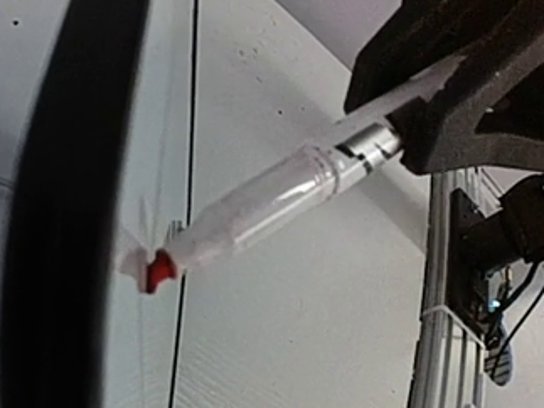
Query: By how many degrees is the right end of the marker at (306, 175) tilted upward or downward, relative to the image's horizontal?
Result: upward by 36°
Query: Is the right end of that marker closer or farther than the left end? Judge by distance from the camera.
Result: farther
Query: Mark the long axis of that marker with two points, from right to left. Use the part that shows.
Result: (463, 58) and (145, 287)
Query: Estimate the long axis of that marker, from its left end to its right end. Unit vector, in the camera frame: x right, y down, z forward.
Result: (0.72, -0.51, 0.47)
